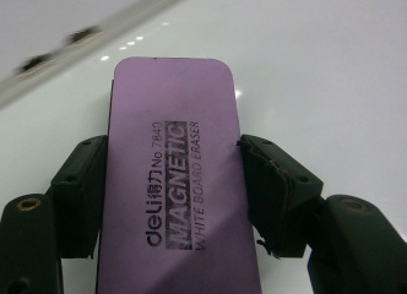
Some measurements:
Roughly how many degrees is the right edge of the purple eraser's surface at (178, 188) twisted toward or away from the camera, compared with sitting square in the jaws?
2° away.

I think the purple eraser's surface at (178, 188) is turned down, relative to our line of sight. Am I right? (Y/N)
N

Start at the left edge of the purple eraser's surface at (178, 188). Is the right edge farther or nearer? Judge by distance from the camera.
Farther.

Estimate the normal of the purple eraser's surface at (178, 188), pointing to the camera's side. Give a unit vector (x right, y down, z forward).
[0.22, -0.41, -0.89]

